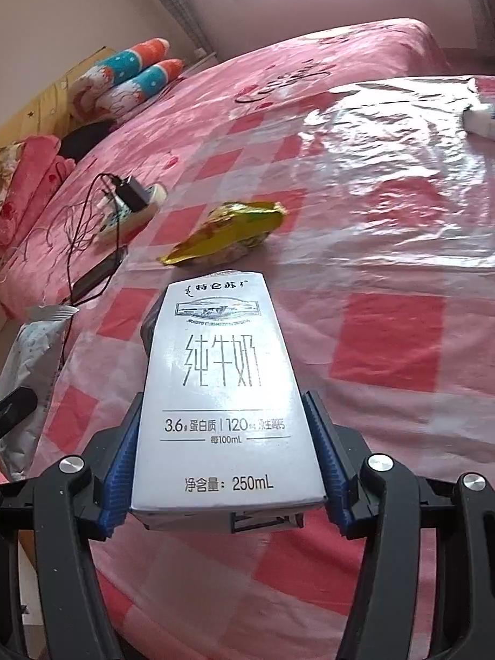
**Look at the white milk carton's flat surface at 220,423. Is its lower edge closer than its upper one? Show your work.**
Normal (right, down, forward): (0.02, -0.78, -0.63)
Result: Yes.

